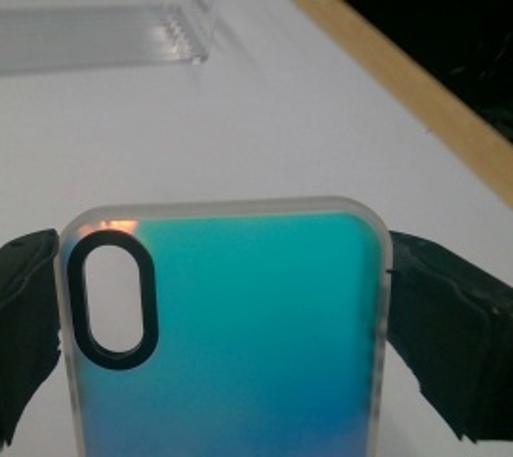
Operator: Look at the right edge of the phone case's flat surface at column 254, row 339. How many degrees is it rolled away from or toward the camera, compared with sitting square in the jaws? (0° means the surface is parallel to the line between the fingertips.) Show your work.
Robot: Normal (right, down, forward): x=0.21, y=0.17, z=-0.96
Line between the fingertips: x=0.98, y=0.01, z=0.19
Result: away by 2°
